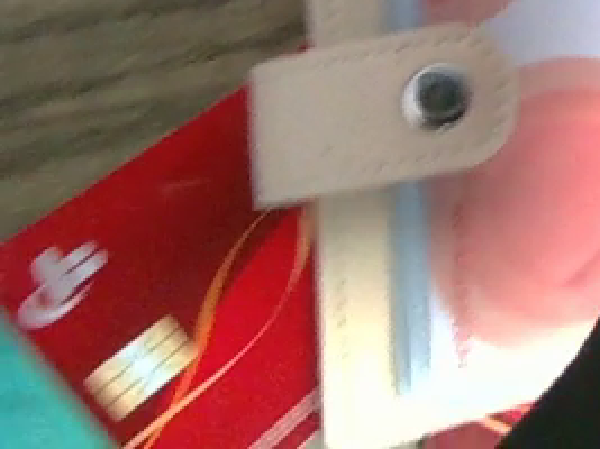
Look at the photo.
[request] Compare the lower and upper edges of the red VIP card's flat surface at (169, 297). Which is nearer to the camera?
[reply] Upper
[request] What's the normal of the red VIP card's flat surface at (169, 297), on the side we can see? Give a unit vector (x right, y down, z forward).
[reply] (0.12, 0.10, -0.99)
